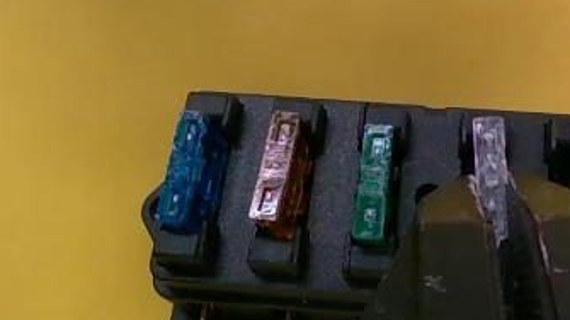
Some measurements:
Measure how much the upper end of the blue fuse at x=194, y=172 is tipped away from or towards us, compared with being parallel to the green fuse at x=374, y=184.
5 deg away
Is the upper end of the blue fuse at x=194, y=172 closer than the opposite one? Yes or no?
no
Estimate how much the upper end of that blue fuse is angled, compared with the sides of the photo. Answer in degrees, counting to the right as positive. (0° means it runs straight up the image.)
10
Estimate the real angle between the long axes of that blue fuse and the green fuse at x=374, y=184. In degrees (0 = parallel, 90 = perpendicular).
5 deg
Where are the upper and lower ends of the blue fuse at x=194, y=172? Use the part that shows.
x=204, y=112 and x=183, y=233
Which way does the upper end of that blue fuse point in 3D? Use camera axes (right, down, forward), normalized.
[0.10, -0.90, 0.42]
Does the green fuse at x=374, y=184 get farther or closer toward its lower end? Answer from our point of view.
closer
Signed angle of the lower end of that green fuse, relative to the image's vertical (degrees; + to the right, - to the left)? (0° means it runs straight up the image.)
-6
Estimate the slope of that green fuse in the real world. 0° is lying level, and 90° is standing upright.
2 deg
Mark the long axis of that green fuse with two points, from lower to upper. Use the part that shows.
x=368, y=244 and x=380, y=124
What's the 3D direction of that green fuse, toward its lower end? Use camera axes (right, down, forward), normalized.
[-0.14, 0.93, -0.35]
